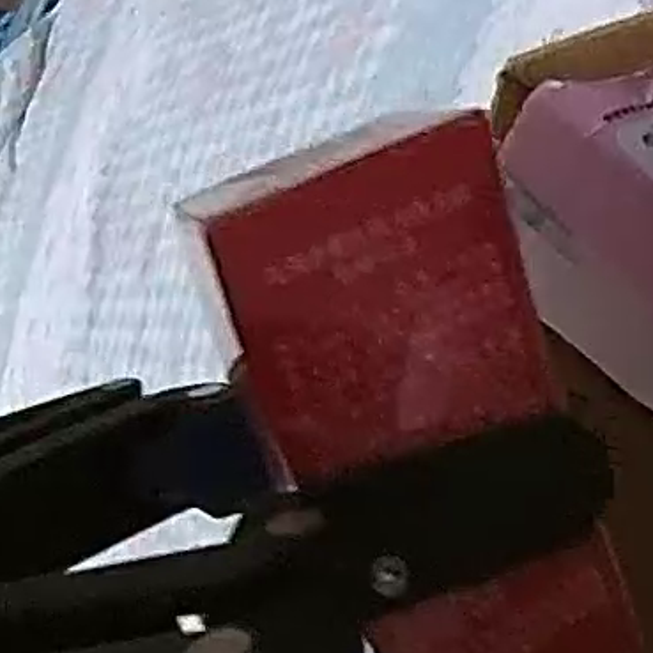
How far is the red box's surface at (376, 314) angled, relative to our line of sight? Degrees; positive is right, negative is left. 5
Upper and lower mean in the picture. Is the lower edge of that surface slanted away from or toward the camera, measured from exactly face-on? away from the camera
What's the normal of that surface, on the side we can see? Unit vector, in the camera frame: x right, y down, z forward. (0.04, 0.21, -0.98)
